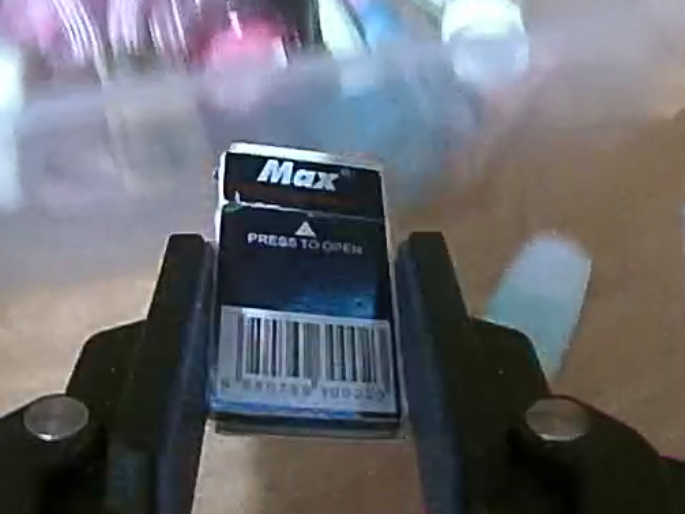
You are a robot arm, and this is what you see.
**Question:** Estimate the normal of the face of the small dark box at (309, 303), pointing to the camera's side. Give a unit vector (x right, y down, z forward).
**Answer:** (0.23, -0.61, -0.76)

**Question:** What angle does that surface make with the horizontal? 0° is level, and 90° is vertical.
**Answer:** 5 degrees

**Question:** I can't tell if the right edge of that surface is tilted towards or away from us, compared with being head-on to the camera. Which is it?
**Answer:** away from us

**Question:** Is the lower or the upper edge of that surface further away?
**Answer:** the upper edge

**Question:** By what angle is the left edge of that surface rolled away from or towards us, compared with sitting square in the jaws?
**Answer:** towards us by 11 degrees

